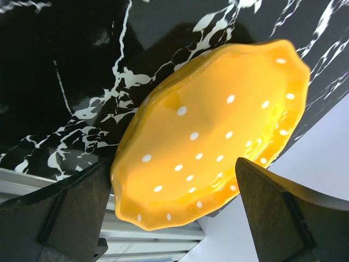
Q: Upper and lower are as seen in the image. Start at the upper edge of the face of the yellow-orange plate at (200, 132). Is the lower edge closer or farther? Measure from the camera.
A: Farther
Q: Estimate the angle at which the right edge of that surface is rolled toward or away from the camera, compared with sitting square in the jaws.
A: 30 deg away
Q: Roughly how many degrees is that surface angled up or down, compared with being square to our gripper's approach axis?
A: 7 deg up
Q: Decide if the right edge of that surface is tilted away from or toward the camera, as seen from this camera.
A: Away
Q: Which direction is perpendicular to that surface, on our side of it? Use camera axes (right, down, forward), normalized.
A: [0.49, 0.58, -0.65]
